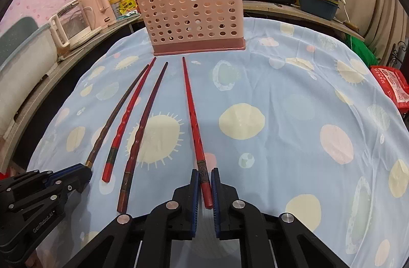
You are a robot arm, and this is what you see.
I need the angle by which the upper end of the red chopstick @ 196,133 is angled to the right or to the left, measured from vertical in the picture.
Left by 10°.
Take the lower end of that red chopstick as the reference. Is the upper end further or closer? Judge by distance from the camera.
Further.
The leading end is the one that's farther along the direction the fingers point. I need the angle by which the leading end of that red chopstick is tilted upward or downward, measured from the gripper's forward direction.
Up by 38°.
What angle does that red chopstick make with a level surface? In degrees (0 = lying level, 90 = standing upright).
1°.
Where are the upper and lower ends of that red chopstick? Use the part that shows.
183,57 and 210,209
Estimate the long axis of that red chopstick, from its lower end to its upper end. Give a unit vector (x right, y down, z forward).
x=-0.17, y=-0.78, z=0.60
